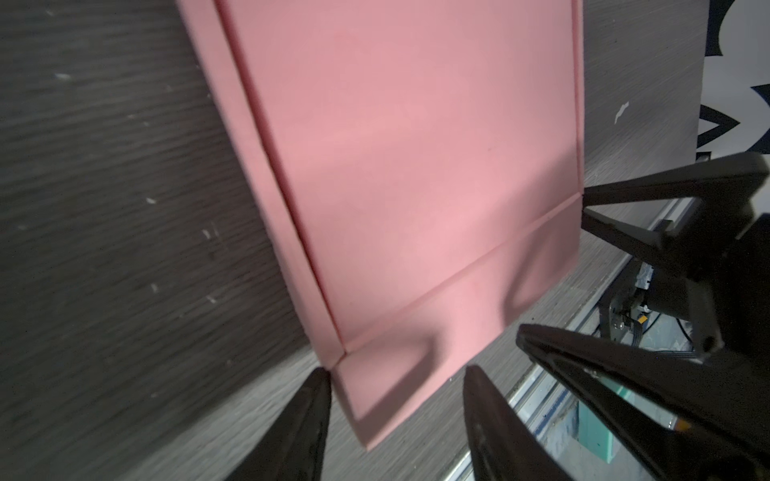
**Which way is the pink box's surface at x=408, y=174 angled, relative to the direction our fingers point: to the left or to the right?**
right

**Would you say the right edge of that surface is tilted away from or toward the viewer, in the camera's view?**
away

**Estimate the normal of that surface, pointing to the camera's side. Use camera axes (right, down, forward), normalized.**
x=0.51, y=0.19, z=-0.84

